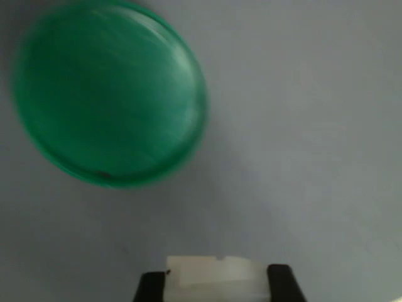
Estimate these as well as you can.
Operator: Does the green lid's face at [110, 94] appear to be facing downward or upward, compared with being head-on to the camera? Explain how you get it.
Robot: Normal (right, down, forward): [0.06, 0.37, -0.93]
Result: down
